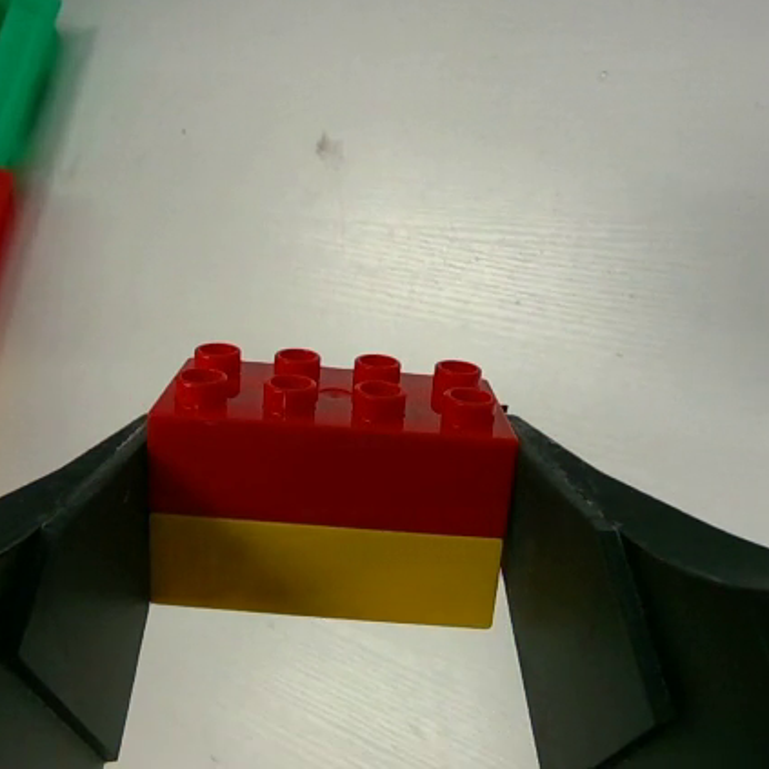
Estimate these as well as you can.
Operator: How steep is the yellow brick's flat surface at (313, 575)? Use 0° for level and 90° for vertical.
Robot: 32°
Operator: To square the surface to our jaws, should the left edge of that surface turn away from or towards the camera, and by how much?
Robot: turn it towards the camera by 4°
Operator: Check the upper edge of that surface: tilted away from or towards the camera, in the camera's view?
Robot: towards
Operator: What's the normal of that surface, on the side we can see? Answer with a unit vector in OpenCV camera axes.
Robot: [-0.01, 0.30, -0.95]
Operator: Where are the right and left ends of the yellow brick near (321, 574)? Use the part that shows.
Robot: (500, 588) and (145, 558)
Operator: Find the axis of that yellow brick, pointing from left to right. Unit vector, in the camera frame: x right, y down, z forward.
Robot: [1.00, 0.06, 0.01]
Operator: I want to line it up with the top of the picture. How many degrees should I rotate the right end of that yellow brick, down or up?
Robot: turn it up by 5°
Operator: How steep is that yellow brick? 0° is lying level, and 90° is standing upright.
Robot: 23°
